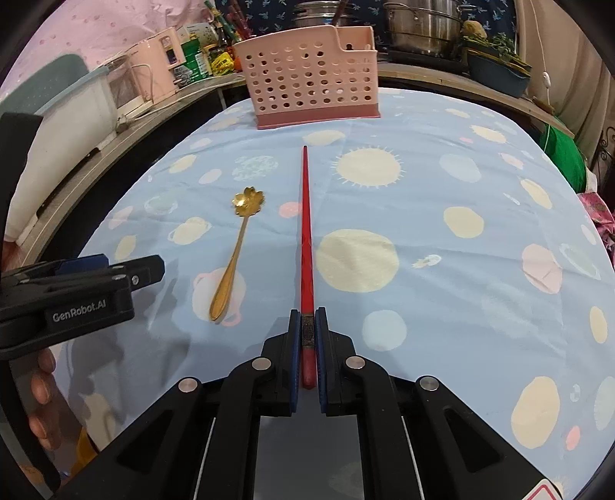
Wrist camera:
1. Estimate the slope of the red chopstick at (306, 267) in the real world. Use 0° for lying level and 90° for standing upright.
2°
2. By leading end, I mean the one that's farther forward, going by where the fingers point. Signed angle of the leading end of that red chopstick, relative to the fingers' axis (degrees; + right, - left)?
-1
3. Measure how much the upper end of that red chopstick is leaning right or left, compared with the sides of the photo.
Left by 1°
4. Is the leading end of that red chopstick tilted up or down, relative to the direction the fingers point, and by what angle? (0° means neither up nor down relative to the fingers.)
Up by 36°
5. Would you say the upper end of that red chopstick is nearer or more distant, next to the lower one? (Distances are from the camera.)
More distant
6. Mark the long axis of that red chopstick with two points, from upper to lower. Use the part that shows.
(305, 145) and (308, 389)
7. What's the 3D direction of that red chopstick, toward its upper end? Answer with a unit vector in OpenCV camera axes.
x=-0.01, y=-0.76, z=0.66
